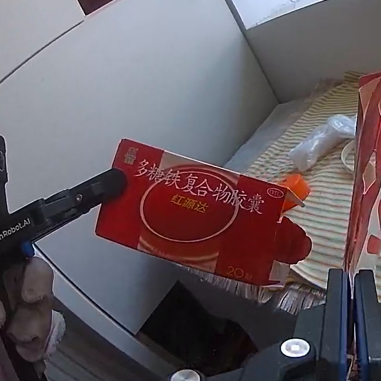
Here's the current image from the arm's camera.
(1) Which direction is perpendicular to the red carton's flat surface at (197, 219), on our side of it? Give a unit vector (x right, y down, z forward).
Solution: x=-0.13, y=-0.02, z=-0.99
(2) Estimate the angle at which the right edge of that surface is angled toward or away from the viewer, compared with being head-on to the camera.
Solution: Toward by 6°.
